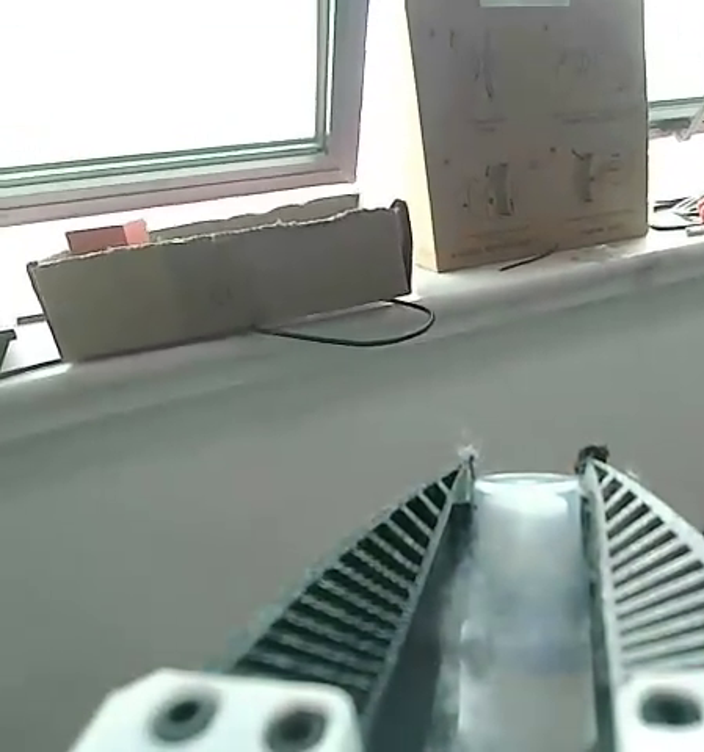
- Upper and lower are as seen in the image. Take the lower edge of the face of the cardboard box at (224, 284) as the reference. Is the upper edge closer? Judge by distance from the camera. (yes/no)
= yes
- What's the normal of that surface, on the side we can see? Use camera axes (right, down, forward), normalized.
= [0.10, 0.46, -0.88]
